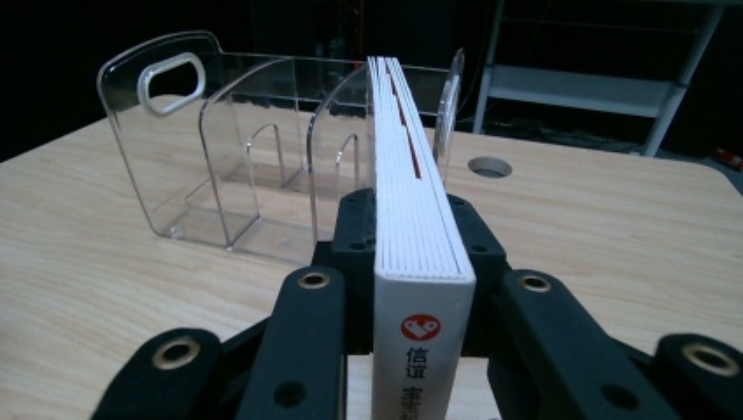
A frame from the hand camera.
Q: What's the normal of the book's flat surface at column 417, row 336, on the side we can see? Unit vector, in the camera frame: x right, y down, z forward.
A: x=-0.01, y=0.49, z=-0.87
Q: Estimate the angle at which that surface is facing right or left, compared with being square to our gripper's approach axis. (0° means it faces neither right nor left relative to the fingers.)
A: 1° left
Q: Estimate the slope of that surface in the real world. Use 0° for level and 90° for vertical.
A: 83°
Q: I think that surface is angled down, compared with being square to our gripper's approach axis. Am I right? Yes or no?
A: yes
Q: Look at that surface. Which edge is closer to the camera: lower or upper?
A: upper
